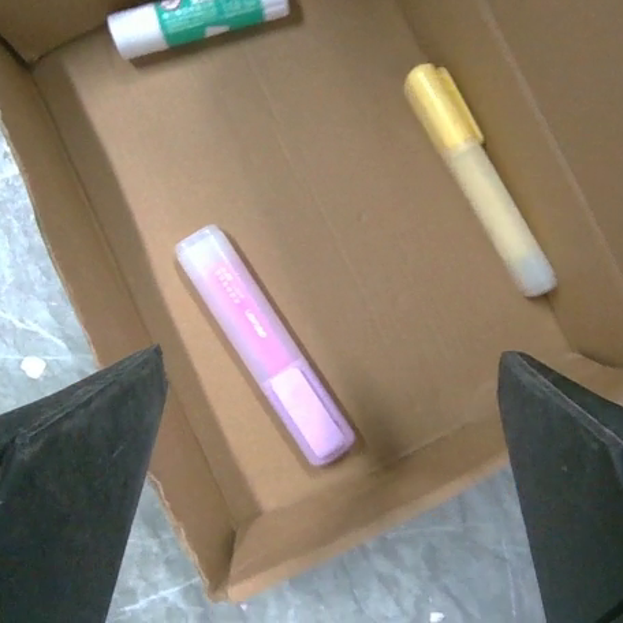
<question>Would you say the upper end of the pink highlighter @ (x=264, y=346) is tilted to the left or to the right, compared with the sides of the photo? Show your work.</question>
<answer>Ends: upper (x=191, y=235); lower (x=338, y=458)
Result: left</answer>
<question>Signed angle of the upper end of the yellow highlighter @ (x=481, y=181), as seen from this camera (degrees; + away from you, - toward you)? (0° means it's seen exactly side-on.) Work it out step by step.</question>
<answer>Ends: upper (x=416, y=66); lower (x=543, y=294)
Axis, lower to upper (right, down, forward): x=-0.48, y=-0.88, z=0.04
Result: 5</answer>
